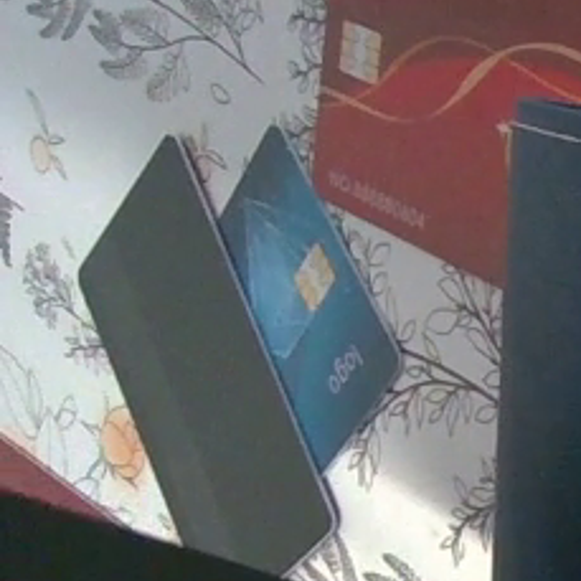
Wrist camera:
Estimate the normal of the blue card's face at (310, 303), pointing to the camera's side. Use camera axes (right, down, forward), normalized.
[-0.89, 0.03, -0.45]
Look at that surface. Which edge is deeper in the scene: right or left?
The left edge
